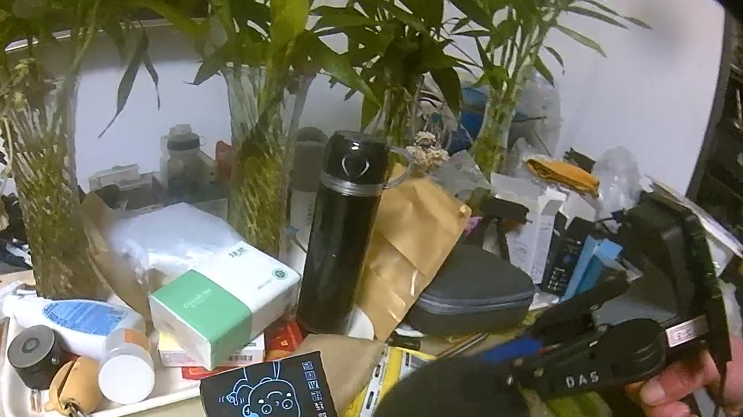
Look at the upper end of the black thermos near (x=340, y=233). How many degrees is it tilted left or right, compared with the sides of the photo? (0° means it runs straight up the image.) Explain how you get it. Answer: Ends: upper (x=359, y=132); lower (x=320, y=335)
Result: 11 degrees right
